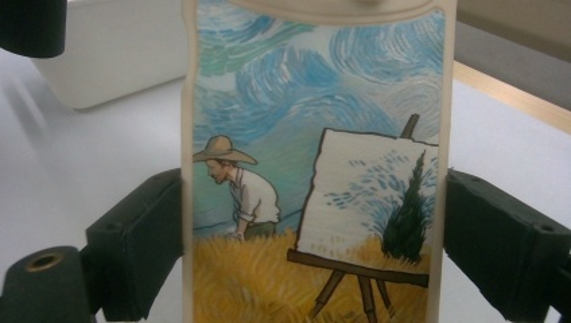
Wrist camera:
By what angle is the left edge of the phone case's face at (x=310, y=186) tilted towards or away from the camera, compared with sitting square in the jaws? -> Away by 1 degree.
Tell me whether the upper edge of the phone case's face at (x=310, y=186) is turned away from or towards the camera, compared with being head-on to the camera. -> Towards.
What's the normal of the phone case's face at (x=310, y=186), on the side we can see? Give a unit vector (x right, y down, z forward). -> (-0.01, 0.08, -1.00)
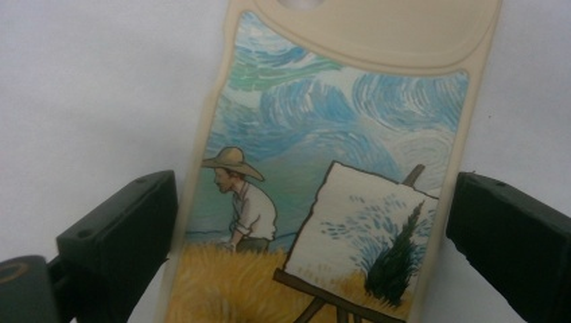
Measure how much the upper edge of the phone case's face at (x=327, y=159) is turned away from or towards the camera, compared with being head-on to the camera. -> Away by 2 degrees.
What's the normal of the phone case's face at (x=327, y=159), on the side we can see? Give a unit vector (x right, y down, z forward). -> (0.01, -0.02, -1.00)
